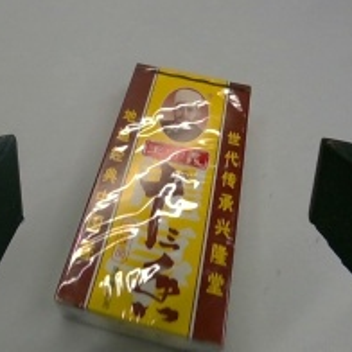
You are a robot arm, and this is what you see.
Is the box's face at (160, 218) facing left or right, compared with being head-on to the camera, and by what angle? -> Right by 6 deg
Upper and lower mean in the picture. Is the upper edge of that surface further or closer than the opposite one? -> Further
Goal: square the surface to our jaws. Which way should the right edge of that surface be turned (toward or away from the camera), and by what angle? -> Turn it toward the camera by 1 deg
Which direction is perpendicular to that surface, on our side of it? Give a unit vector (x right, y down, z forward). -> (0.12, -0.49, -0.86)
